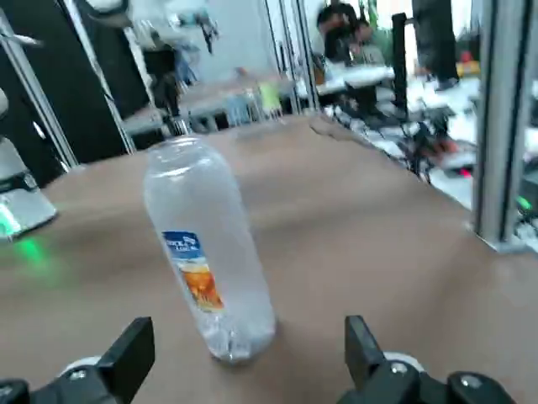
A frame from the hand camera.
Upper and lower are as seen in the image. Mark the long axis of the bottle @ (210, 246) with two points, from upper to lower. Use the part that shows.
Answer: (172, 139) and (250, 357)
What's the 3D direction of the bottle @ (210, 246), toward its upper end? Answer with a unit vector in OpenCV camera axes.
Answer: x=-0.23, y=-0.89, z=-0.38
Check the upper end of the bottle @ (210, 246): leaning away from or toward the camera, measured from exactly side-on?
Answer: toward
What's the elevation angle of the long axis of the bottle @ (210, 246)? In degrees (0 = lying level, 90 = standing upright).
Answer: 88 degrees
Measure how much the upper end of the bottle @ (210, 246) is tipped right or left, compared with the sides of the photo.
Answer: 20 degrees left
